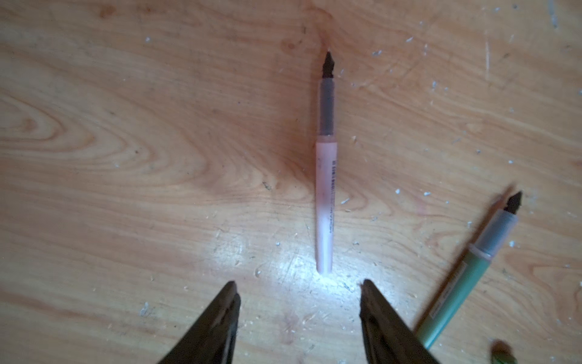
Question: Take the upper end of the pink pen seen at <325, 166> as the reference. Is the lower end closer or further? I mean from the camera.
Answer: Further.

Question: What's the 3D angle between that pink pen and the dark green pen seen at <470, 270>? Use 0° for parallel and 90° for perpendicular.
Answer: 24 degrees.

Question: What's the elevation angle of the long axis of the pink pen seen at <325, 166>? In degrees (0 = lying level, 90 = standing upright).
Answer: 2 degrees.

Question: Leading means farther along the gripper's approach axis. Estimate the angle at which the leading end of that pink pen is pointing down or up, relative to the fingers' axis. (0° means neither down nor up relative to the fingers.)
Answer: 74 degrees up.

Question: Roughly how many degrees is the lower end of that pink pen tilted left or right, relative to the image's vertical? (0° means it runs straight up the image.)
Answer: 1 degree left.

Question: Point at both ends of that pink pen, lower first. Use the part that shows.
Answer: <324, 275> and <327, 51>

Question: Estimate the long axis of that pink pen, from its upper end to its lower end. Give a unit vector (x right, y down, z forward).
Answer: x=0.02, y=0.97, z=0.22

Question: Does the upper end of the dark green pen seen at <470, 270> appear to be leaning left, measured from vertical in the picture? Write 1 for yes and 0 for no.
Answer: 0

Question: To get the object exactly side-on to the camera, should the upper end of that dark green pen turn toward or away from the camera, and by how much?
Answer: Turn it 12 degrees away from the camera.

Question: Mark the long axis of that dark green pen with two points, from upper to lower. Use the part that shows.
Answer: <522, 192> and <421, 343>

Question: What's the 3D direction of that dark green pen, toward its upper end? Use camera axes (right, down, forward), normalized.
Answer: x=0.39, y=-0.89, z=-0.25

